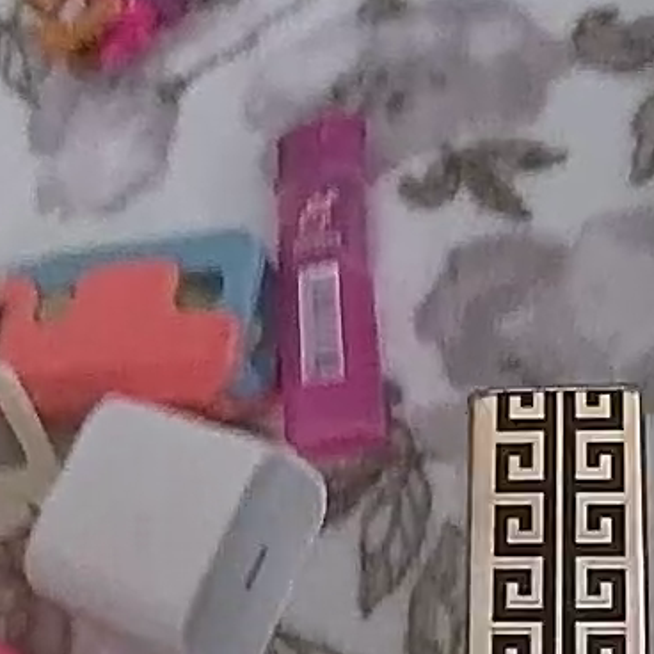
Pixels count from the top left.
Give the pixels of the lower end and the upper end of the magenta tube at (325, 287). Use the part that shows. (336, 462) and (317, 112)
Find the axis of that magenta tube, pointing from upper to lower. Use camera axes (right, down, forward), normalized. x=0.05, y=0.84, z=-0.55
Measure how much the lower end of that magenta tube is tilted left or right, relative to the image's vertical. 3 degrees right
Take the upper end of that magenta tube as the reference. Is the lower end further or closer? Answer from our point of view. Closer
